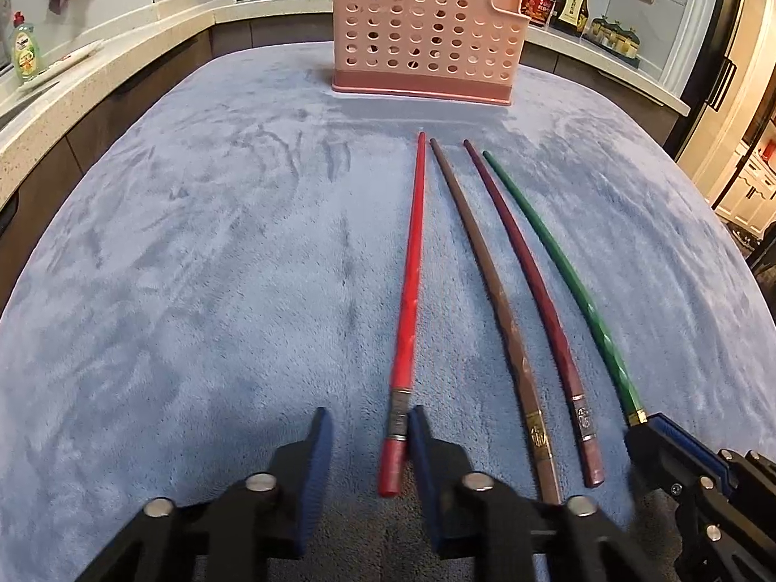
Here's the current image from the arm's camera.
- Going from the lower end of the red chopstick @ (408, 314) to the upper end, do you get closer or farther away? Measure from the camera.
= farther away
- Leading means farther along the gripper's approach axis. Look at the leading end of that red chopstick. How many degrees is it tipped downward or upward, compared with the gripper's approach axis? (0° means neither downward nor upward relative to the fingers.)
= up by 44°
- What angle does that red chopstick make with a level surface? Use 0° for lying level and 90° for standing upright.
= 0°
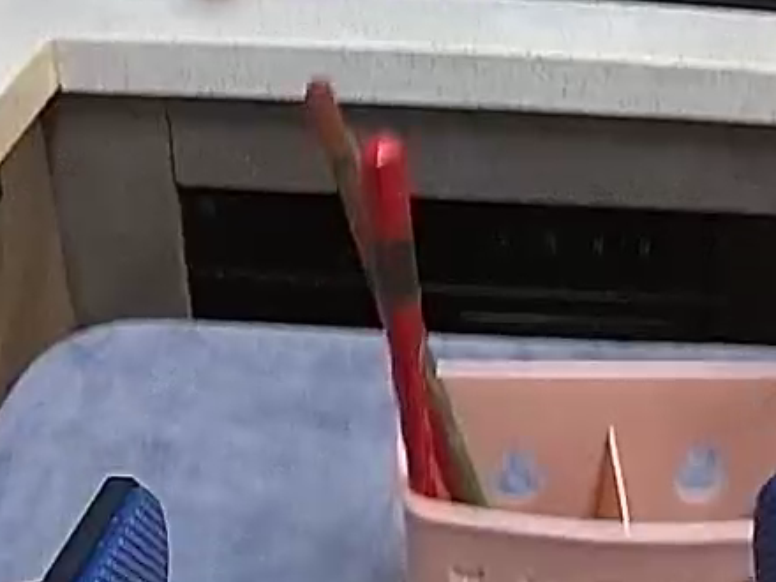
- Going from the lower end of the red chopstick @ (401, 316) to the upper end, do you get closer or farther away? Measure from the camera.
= closer
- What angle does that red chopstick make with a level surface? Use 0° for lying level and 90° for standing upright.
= 82°
